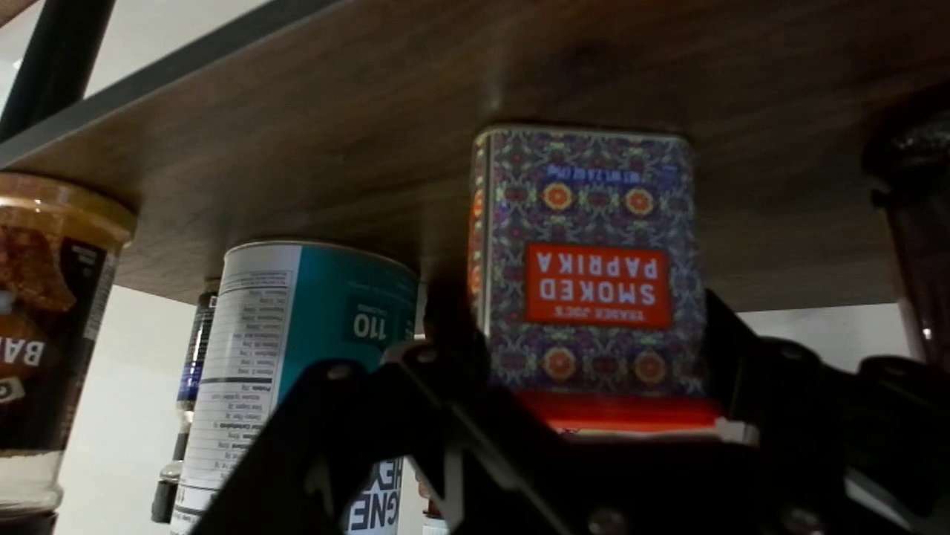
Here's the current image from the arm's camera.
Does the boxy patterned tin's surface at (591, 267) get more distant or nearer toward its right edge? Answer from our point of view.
More distant

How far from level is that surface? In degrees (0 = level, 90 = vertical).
89°

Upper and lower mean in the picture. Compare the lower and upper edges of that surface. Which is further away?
Upper

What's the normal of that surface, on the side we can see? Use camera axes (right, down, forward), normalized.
[0.09, -0.29, -0.95]

